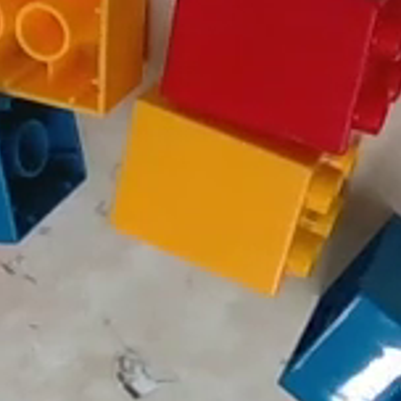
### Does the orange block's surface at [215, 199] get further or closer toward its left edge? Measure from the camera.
Further

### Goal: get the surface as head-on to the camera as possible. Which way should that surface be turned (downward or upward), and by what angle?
Turn it up by 30 deg

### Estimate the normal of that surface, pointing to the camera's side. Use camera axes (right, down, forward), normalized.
[-0.38, 0.46, -0.80]

